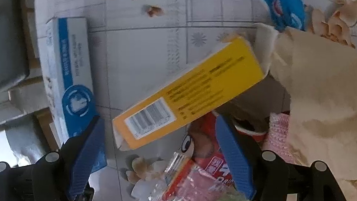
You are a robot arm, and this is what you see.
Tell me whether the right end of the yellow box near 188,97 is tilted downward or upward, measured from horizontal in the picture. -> Up.
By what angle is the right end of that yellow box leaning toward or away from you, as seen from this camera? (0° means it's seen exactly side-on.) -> 25 degrees toward.
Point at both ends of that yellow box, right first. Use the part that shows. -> 255,54 and 118,137
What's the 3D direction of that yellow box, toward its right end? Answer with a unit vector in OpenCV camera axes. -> [0.78, -0.47, -0.41]
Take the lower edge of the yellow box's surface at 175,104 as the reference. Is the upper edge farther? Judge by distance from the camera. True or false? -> False.
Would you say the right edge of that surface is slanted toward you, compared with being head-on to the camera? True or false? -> True.
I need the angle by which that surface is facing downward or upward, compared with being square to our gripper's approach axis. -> 1 degree up.
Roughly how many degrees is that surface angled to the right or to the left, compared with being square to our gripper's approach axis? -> 21 degrees left.
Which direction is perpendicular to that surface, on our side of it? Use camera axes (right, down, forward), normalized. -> [-0.26, 0.36, -0.90]
